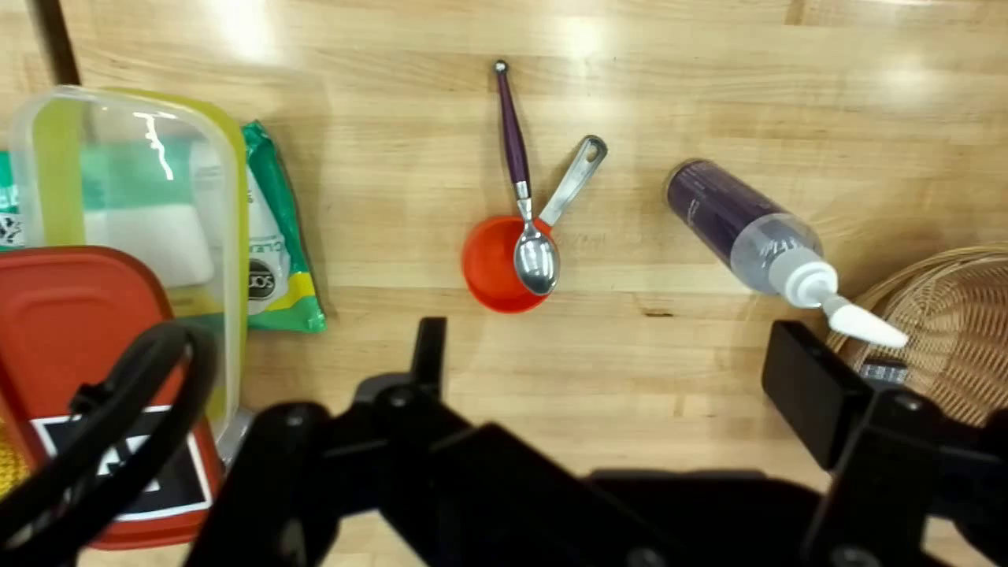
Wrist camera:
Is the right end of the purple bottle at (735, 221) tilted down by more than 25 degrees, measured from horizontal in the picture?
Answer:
Yep
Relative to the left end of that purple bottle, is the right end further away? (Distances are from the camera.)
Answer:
Nope
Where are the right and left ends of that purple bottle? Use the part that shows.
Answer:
(800, 274) and (673, 171)
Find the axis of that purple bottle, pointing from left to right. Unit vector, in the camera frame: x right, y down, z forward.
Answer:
(0.10, 0.46, -0.88)
